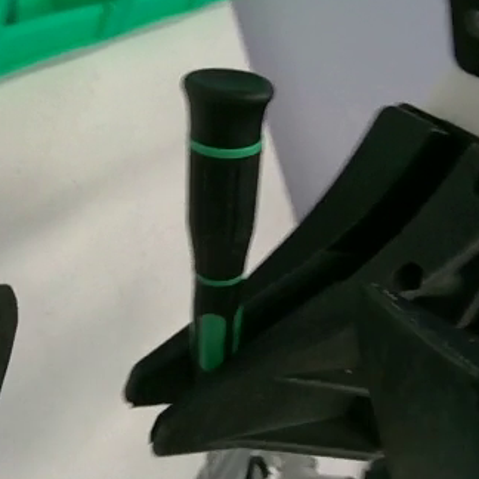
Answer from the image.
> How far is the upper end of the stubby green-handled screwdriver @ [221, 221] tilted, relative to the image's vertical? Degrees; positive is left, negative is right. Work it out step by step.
Ends: upper [230, 69]; lower [213, 371]
Result: -3
